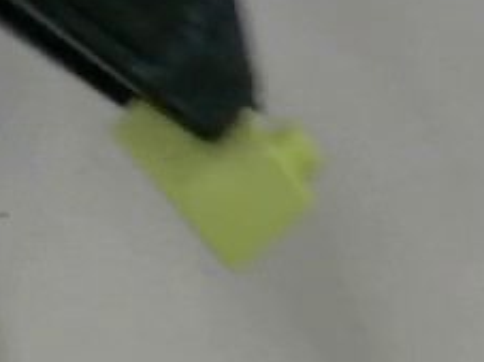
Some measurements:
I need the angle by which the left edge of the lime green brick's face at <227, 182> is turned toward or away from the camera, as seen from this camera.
toward by 5°

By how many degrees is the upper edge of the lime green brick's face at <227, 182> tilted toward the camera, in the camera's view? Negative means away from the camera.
-3

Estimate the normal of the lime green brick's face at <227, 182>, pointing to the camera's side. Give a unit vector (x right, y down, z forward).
[0.10, -0.05, -0.99]

